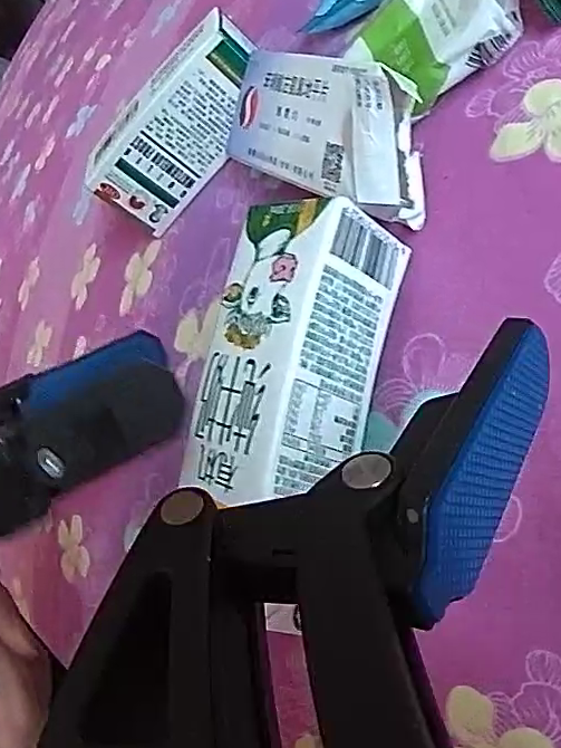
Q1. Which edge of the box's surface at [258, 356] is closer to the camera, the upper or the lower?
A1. Lower

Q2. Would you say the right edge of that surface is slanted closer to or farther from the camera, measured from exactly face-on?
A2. Closer

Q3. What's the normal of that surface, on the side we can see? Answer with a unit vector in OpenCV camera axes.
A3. (-0.72, -0.30, -0.63)

